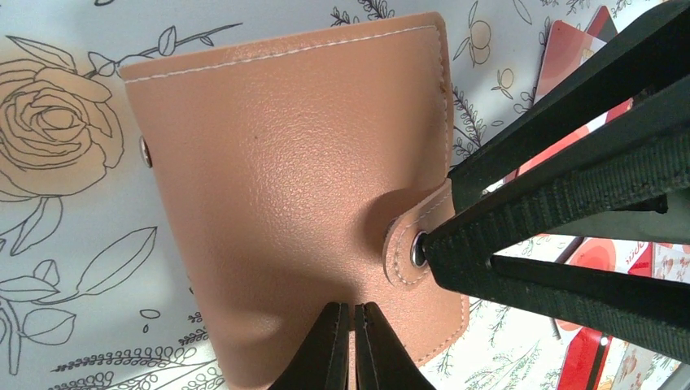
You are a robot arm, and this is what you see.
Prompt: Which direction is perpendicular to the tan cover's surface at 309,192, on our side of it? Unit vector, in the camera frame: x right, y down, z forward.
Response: x=0.44, y=0.24, z=-0.87

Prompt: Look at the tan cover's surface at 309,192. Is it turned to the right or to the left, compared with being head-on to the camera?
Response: To the right

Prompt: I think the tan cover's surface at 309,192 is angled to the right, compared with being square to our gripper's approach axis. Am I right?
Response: Yep

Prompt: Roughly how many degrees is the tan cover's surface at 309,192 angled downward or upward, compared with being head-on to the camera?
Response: Downward by 14 deg

